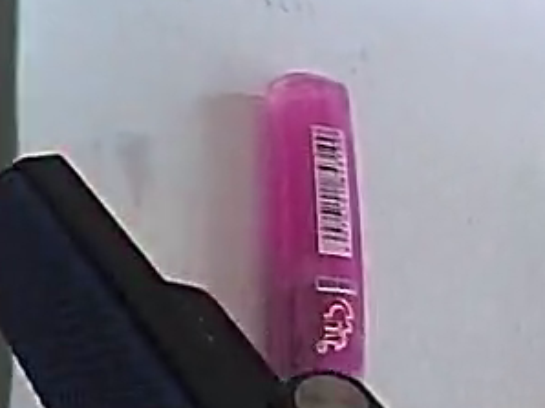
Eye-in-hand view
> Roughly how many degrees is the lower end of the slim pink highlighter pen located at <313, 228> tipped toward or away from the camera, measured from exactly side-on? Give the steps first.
Ends: lower <317, 384>; upper <299, 71>
Axis, upper to lower (right, down, forward): [0.10, 0.91, -0.40]
Result: 23 degrees toward the camera
